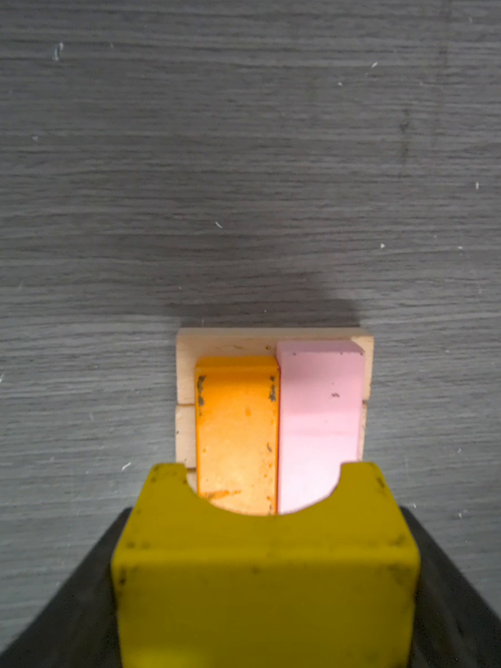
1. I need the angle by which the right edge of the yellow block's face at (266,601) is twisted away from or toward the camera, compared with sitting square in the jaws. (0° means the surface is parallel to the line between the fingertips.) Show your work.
Normal (right, down, forward): x=-0.03, y=0.04, z=-1.00
Line between the fingertips: x=1.00, y=0.00, z=-0.02
Result: 1 degree toward the camera
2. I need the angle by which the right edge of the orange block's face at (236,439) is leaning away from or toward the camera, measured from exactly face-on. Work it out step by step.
Normal (right, down, forward): x=0.05, y=0.23, z=-0.97
Result: 1 degree away from the camera
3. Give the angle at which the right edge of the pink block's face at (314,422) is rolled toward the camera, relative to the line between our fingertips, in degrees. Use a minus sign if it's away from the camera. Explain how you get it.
Normal (right, down, forward): x=0.06, y=0.23, z=-0.97
Line between the fingertips: x=1.00, y=0.00, z=-0.02
Result: -4
